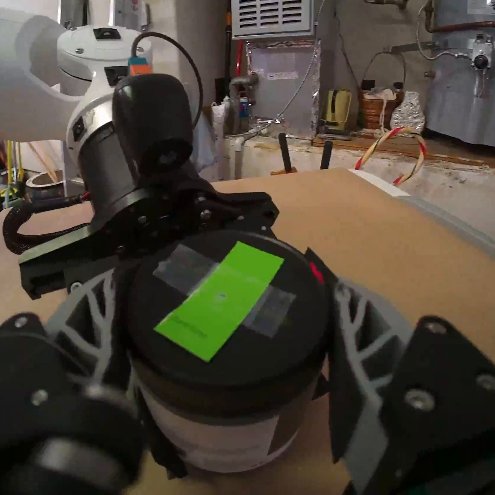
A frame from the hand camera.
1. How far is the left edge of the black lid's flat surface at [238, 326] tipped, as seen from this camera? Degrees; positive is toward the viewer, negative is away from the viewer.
-1
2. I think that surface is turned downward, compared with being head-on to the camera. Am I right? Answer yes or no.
No
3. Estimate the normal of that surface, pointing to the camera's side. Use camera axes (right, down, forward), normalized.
[0.00, -0.77, -0.64]
